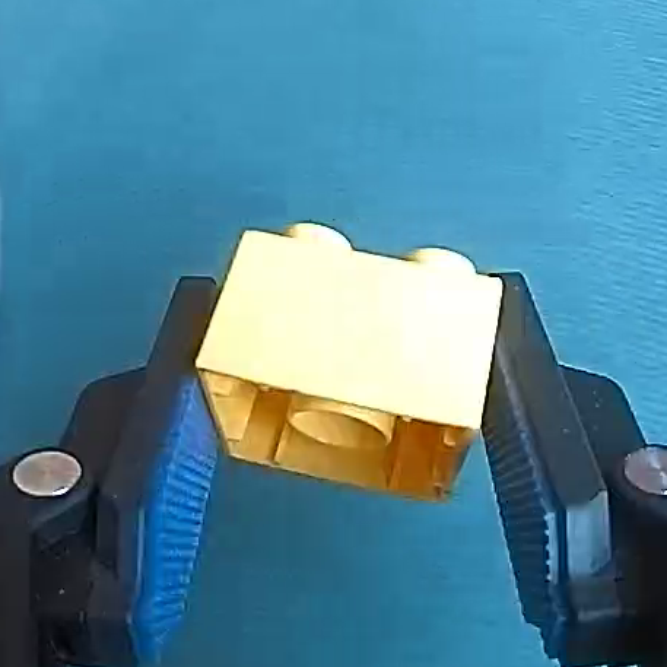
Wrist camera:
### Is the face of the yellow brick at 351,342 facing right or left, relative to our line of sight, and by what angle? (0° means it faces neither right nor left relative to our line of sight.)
Right by 2 degrees

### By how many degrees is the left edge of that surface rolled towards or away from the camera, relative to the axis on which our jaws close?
Towards by 1 degree

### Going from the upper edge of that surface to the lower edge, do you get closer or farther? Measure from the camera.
Closer

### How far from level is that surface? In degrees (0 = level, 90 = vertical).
16 degrees

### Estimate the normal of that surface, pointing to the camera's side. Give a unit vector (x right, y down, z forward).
x=0.01, y=-0.36, z=-0.93

